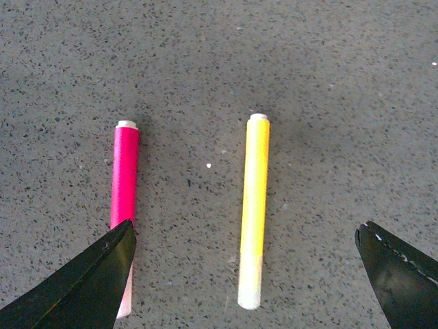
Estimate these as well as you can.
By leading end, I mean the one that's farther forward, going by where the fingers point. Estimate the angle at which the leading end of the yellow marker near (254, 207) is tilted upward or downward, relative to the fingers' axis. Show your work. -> Ends: upper (260, 114); lower (248, 309)
Axis, lower to upper (right, down, forward): (0.07, -0.99, 0.09)
Fingers: (0.00, -0.49, 0.87)
Result: Up by 55 degrees
